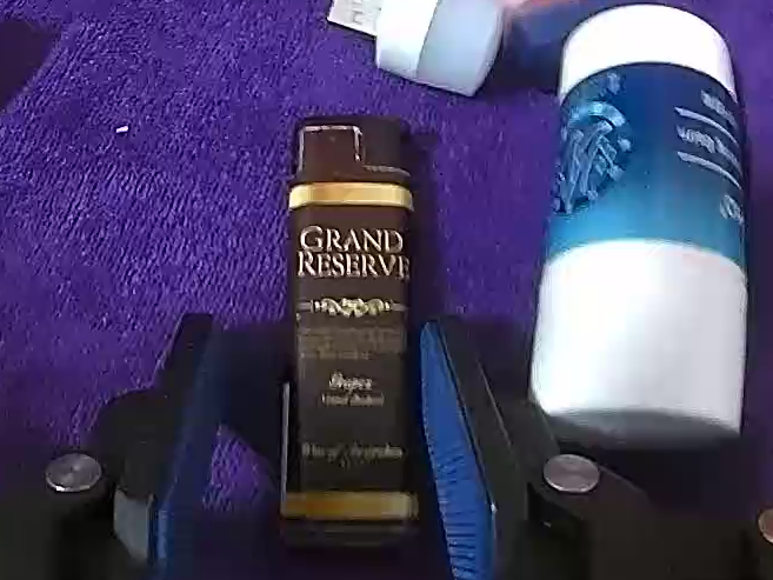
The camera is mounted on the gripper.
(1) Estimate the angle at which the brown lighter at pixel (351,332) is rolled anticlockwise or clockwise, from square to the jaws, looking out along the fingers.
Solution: 2° clockwise
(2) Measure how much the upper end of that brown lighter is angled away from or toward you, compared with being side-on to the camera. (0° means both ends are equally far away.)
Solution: 14° away
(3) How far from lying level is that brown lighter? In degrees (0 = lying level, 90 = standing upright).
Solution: 2°
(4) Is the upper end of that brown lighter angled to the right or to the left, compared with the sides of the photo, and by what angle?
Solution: 1° right
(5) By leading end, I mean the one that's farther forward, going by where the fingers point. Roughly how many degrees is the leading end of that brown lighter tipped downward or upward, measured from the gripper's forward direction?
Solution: 48° up
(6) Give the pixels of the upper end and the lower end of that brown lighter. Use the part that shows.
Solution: (353,118) and (347,544)
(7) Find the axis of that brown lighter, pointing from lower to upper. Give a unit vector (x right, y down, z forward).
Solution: [-0.01, -0.96, 0.28]
